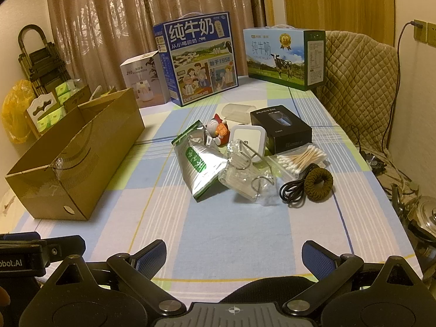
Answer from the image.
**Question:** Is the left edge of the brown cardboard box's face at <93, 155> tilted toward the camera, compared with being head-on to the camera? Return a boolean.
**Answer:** True

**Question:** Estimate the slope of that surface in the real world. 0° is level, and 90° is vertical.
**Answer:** 88°.

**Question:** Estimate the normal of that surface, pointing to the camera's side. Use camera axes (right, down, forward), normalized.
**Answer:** (0.98, -0.06, -0.16)

